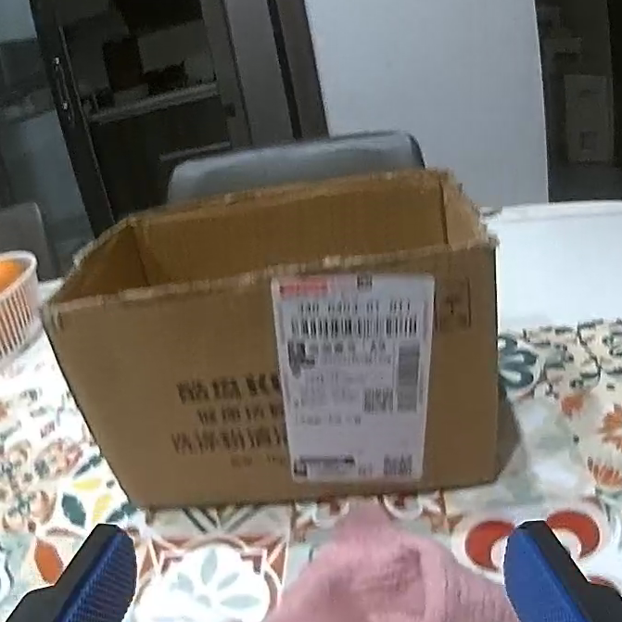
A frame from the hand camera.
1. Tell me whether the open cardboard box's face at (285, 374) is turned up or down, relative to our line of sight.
Down
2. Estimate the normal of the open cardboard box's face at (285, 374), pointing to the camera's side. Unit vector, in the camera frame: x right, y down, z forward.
(-0.07, 0.48, -0.87)
